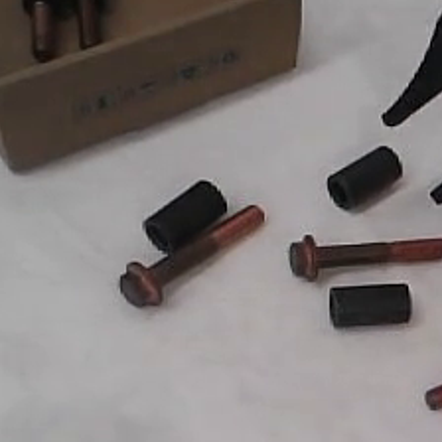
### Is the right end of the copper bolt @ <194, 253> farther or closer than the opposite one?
Farther

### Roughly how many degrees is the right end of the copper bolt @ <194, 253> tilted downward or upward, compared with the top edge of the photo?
Up by 32 degrees

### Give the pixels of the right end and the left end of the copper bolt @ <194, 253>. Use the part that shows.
<262, 211> and <125, 297>

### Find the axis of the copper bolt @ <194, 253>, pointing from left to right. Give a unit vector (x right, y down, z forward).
x=0.73, y=-0.47, z=0.50

